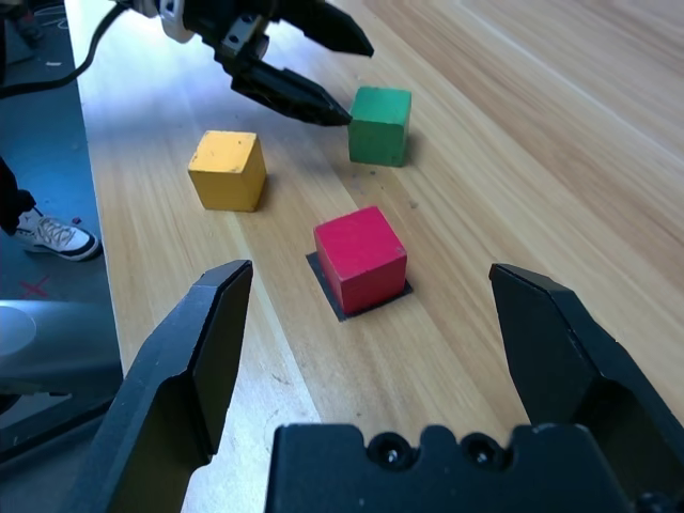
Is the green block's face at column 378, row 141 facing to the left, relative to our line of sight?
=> yes
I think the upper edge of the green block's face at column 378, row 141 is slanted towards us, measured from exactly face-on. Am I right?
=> yes
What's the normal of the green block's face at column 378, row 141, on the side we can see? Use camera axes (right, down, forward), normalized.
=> [-0.26, 0.74, -0.61]
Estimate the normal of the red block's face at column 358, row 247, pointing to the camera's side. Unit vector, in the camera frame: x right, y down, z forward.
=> [-0.06, -0.56, -0.83]
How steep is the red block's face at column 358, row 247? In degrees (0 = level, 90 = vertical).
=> 1 degree
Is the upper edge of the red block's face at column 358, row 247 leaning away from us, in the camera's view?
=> yes
